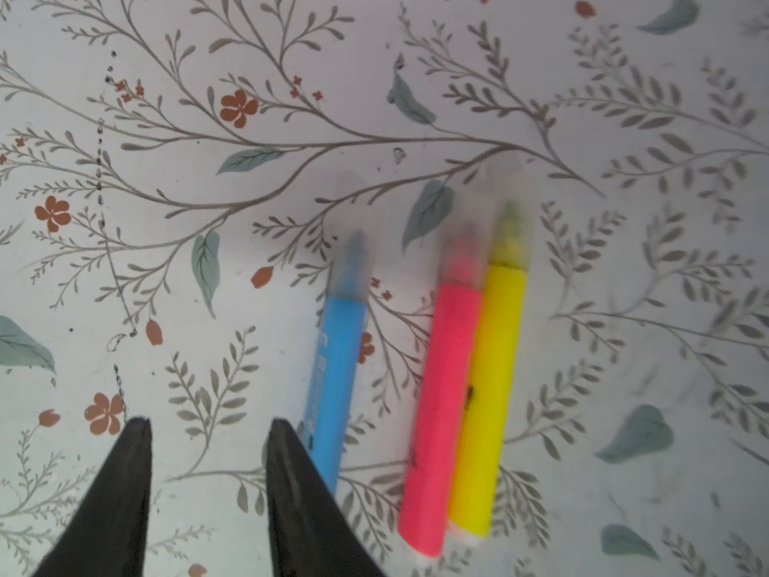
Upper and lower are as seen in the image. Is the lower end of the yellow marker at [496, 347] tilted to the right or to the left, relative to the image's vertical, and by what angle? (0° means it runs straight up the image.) 9° left
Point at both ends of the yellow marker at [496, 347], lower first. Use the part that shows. [467, 540] and [522, 173]
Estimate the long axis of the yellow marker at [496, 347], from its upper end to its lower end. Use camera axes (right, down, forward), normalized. (-0.21, 0.98, -0.04)
